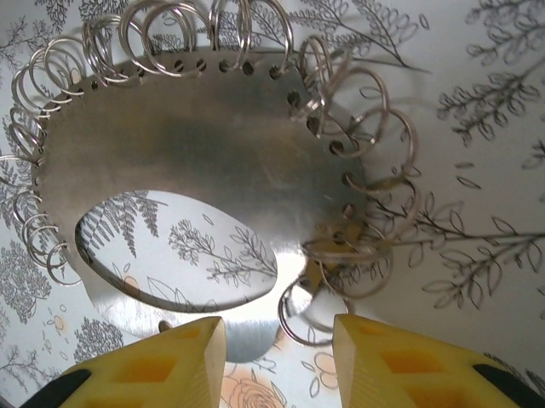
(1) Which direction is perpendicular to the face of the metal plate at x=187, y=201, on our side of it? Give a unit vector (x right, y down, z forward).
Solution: [-0.48, 0.21, -0.85]
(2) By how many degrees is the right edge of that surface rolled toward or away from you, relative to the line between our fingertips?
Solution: toward me by 29°
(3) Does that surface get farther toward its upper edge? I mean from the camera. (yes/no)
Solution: no
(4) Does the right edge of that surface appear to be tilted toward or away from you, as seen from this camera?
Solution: toward me
